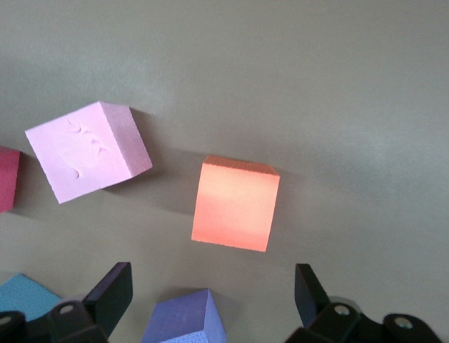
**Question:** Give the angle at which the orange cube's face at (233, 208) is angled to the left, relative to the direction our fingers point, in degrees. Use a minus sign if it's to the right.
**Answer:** 0

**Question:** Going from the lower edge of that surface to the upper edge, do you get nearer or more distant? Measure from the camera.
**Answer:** Nearer.

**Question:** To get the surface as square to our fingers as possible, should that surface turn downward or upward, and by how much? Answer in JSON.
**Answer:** {"turn": "up", "degrees": 5}

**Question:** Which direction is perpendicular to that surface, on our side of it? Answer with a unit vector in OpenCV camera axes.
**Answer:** x=-0.03, y=0.17, z=-0.99

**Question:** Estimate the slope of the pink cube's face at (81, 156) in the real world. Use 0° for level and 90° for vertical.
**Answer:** 1°.

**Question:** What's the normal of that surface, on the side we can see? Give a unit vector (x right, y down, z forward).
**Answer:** x=-0.03, y=0.17, z=-0.98

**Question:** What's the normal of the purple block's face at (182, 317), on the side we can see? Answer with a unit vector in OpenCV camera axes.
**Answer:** x=-0.31, y=-0.93, z=-0.19

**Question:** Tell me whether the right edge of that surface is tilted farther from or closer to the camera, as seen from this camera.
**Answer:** Closer.

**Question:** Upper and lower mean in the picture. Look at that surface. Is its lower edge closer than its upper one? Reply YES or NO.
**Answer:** YES

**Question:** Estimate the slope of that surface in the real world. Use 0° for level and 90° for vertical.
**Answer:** 88°.

